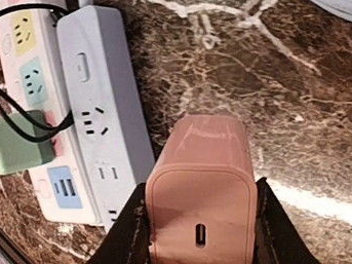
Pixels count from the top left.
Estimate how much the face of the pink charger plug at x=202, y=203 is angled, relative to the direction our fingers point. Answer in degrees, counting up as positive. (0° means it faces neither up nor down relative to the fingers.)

24

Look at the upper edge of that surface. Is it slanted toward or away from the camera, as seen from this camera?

Toward the camera.

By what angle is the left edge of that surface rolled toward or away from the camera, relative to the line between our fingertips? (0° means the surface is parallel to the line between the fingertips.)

6 degrees away from the camera.

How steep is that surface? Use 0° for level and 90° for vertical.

24 degrees.

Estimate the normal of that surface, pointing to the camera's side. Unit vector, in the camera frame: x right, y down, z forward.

x=-0.18, y=0.33, z=-0.93

